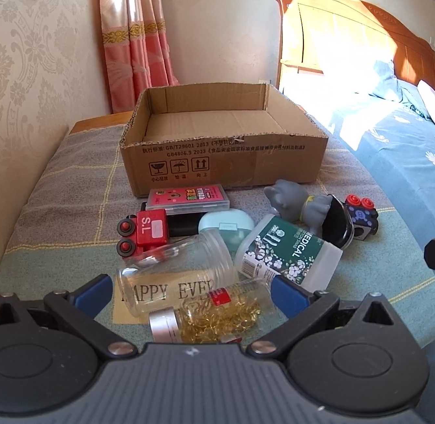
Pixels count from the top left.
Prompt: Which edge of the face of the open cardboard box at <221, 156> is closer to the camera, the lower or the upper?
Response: the upper edge

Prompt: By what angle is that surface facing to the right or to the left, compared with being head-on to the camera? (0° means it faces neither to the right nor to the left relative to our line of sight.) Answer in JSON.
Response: {"direction": "right", "degrees": 12}

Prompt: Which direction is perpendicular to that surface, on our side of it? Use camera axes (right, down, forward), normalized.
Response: [0.15, 0.72, -0.68]

